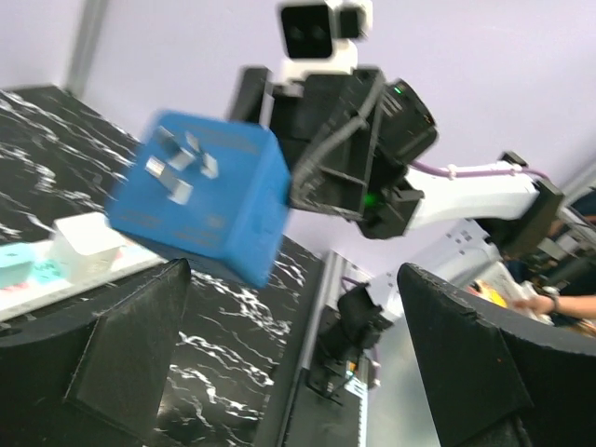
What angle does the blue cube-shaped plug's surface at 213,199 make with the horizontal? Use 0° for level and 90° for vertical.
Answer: 55°
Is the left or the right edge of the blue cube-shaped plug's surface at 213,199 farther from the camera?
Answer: left
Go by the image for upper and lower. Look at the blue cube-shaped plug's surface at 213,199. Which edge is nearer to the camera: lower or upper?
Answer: lower
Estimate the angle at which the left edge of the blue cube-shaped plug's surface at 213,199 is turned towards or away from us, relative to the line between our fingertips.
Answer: 10° away
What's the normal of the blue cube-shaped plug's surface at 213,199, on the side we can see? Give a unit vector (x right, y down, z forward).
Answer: (-0.17, -0.30, -0.94)
